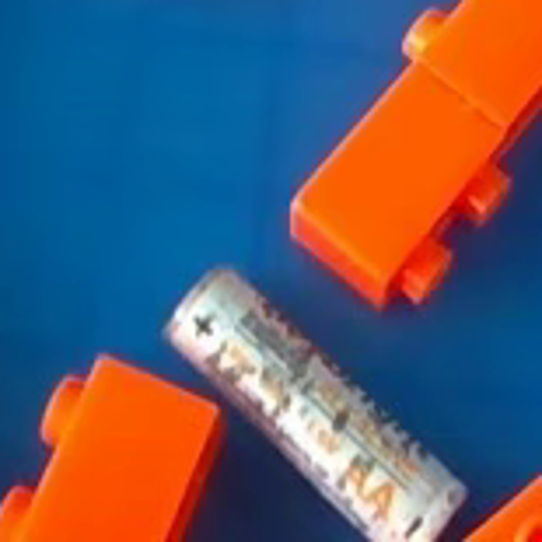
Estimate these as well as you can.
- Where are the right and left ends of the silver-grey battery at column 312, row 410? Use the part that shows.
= column 446, row 527 and column 186, row 301
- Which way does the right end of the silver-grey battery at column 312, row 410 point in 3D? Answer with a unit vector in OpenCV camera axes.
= x=0.77, y=0.60, z=-0.23
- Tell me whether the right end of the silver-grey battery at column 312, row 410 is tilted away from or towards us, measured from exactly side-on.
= towards
